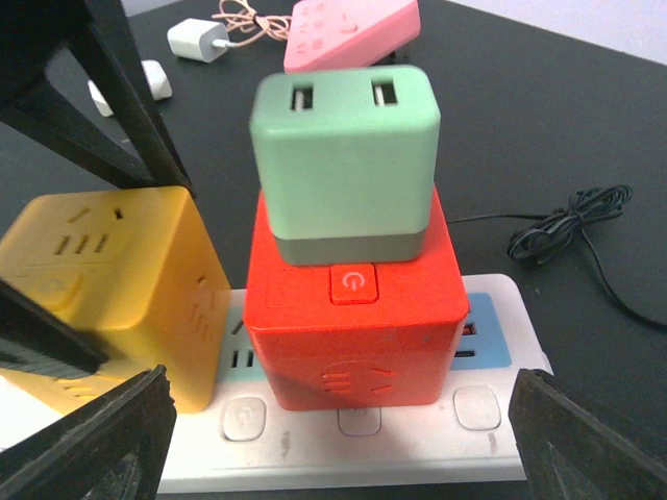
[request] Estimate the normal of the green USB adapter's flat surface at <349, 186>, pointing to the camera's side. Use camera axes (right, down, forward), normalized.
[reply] x=0.02, y=0.72, z=-0.69
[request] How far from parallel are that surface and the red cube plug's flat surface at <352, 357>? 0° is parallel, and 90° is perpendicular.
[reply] 2 degrees
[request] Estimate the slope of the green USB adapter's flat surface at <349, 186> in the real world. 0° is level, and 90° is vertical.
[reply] 87 degrees
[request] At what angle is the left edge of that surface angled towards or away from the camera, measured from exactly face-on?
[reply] towards the camera by 4 degrees
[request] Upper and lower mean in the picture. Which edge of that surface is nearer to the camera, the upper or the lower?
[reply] the upper edge
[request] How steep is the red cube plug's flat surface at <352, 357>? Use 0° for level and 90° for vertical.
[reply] 89 degrees
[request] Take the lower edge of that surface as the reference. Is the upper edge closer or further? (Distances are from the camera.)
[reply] closer
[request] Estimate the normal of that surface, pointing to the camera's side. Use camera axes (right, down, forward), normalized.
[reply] x=0.03, y=0.74, z=-0.67
